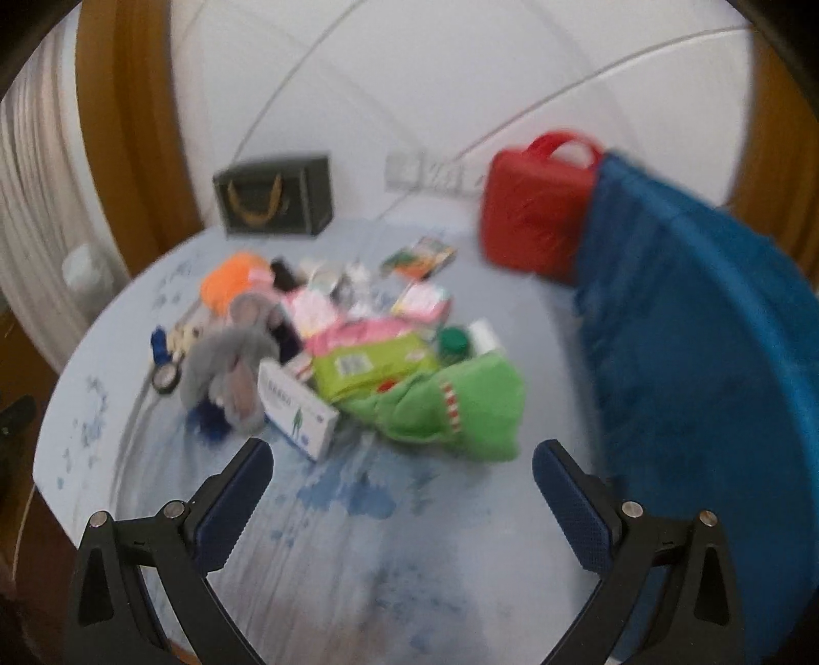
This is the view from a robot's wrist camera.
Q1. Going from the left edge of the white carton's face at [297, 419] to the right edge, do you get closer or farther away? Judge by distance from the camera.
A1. Closer

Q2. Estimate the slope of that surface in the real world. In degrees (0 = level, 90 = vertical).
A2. 53°

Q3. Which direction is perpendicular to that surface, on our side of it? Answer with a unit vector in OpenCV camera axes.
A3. [-0.43, 0.03, -0.90]

